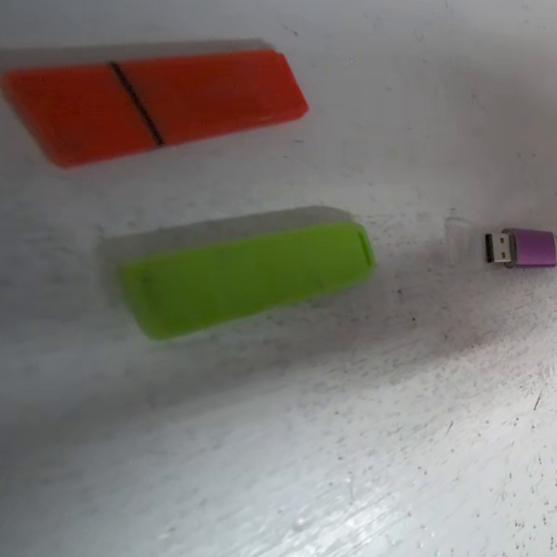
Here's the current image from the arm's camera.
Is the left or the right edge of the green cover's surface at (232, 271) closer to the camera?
The left edge
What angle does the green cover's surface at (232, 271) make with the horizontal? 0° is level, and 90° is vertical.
2 degrees
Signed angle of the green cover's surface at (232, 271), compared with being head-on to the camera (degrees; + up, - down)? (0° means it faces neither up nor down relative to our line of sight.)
5
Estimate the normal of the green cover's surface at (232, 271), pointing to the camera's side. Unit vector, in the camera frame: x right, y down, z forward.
[0.39, -0.07, -0.92]
